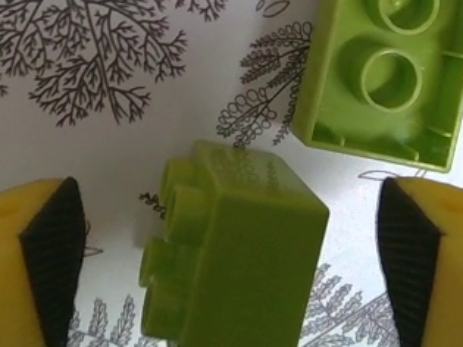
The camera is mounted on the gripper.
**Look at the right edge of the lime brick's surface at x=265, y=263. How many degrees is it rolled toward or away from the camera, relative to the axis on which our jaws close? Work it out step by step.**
Normal (right, down, forward): [0.16, 0.34, -0.93]
Line between the fingertips: [1.00, -0.02, 0.00]
Result: 9 deg away from the camera

